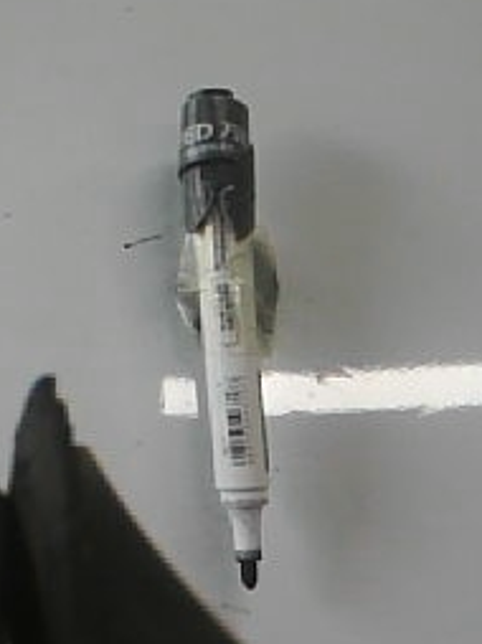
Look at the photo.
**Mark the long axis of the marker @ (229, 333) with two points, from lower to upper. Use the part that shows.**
(253, 586) and (207, 89)

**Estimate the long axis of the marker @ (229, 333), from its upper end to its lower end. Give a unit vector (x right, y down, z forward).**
[0.09, 1.00, -0.03]

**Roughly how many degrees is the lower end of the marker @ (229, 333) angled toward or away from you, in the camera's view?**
2 degrees toward

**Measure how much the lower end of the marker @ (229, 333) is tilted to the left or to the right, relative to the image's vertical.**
5 degrees right

